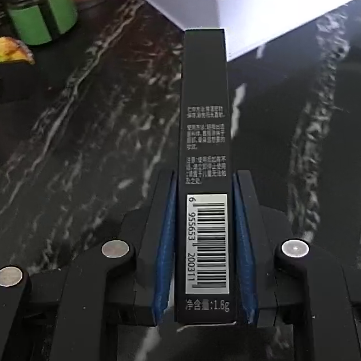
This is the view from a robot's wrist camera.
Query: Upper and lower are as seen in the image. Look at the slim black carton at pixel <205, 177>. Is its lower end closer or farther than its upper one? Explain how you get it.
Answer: Ends: lower <205, 324>; upper <204, 28>
Axis, upper to lower (right, down, forward): [-0.03, 0.91, -0.41]
Result: Closer.
